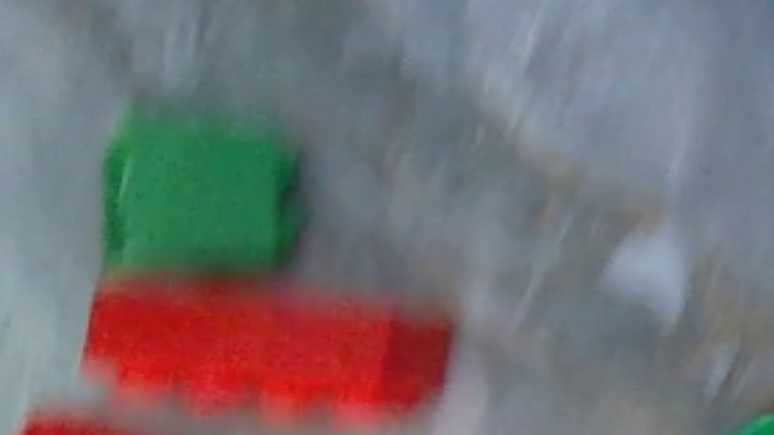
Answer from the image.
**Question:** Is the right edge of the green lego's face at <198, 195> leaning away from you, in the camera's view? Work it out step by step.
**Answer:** Normal (right, down, forward): x=0.35, y=-0.16, z=-0.92
Result: yes

